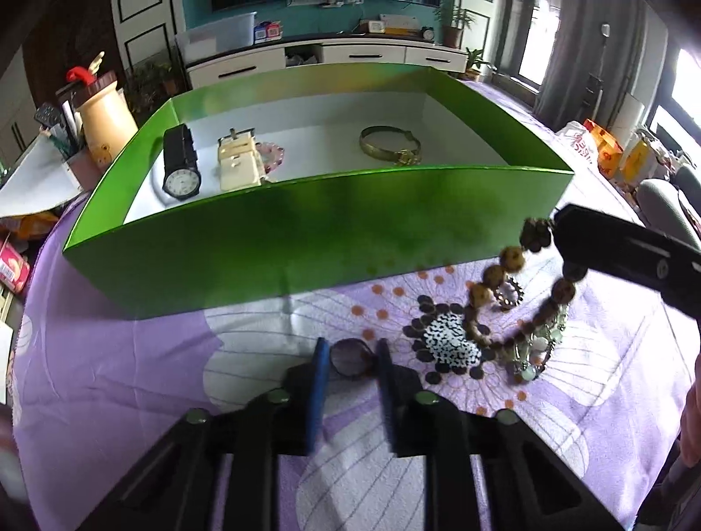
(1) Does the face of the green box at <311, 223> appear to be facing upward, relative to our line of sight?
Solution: nope
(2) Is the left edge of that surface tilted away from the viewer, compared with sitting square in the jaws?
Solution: nope
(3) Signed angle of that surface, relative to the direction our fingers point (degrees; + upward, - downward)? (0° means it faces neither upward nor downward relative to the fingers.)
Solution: -42
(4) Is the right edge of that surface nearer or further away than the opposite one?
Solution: further away
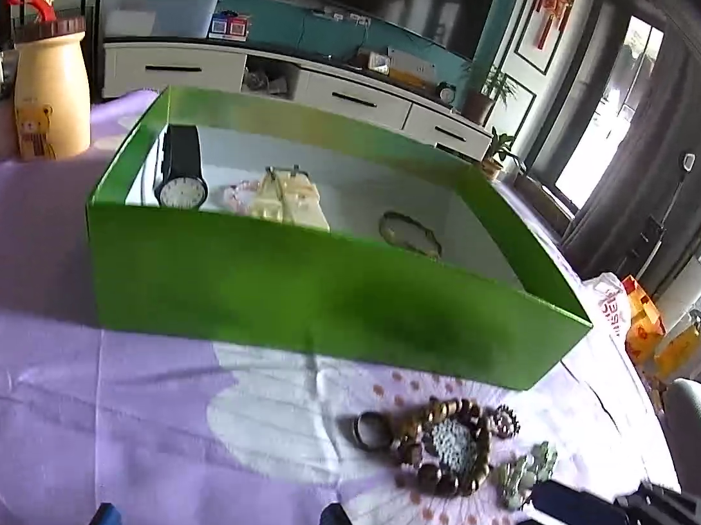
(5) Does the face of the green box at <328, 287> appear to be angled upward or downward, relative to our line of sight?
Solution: downward
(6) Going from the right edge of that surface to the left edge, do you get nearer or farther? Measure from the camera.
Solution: nearer
